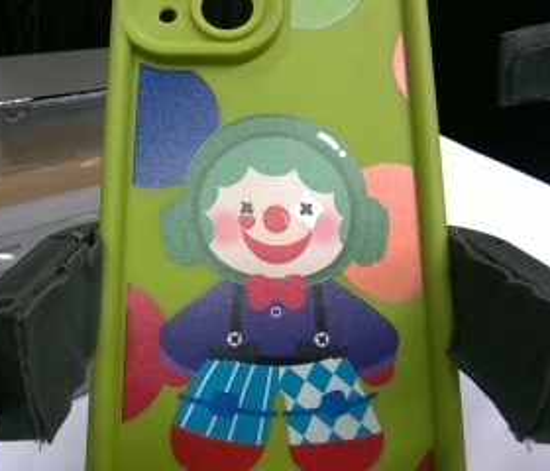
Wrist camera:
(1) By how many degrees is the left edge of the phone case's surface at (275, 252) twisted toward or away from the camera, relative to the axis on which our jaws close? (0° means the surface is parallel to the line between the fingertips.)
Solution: 1° toward the camera
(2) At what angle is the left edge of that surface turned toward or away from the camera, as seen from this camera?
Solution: 7° toward the camera
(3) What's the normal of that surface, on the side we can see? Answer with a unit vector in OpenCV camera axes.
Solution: [0.12, -0.18, -0.98]
